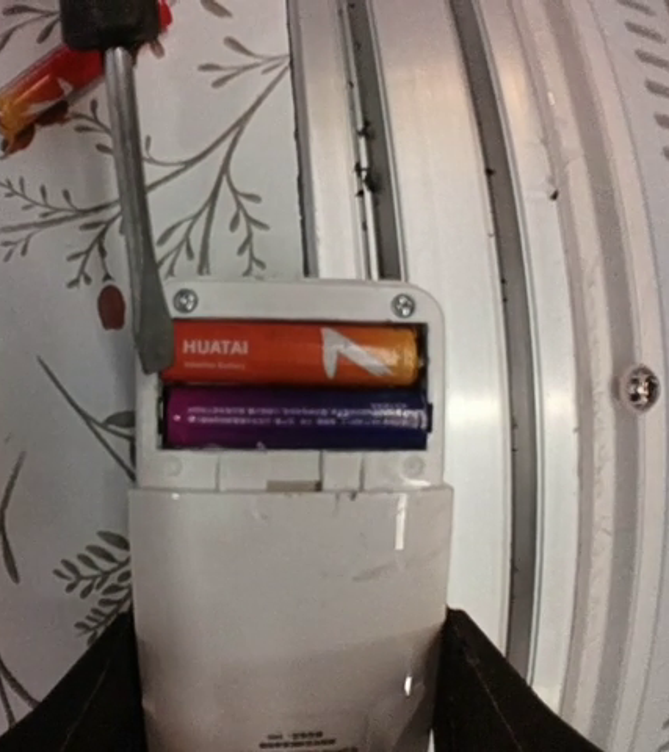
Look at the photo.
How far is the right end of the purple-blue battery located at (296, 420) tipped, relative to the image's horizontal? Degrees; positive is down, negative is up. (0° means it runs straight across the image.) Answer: 1
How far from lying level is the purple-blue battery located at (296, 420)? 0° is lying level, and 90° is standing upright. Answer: 2°
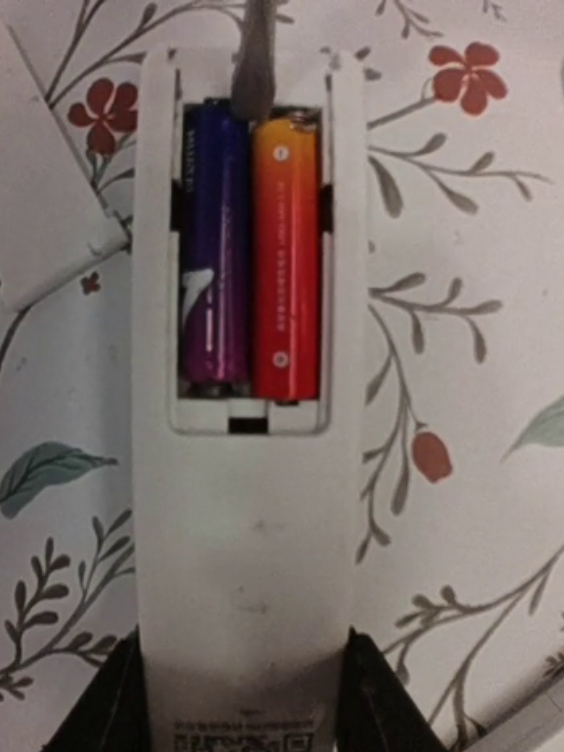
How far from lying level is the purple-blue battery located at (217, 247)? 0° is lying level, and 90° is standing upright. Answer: 1°
